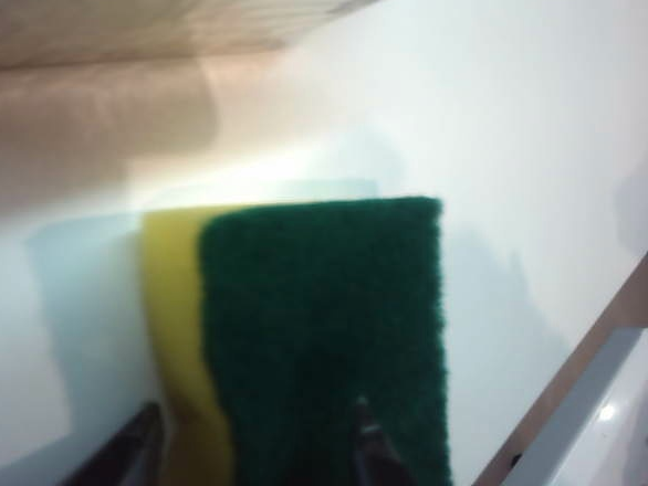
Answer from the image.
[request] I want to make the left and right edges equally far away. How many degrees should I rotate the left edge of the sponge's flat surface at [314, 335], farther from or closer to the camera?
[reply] turn it farther from the camera by 44 degrees
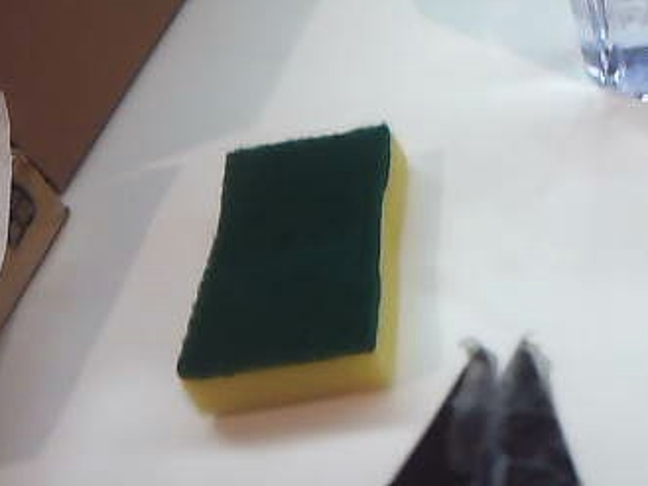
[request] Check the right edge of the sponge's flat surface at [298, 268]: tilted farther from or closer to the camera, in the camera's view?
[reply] closer to the camera
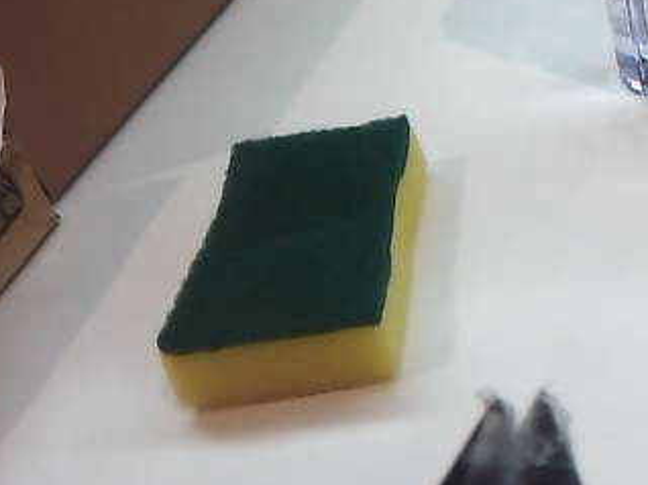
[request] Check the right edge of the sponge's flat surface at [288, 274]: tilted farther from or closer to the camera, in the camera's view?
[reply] closer to the camera
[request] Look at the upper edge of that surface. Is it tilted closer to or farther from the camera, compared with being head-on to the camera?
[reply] farther from the camera
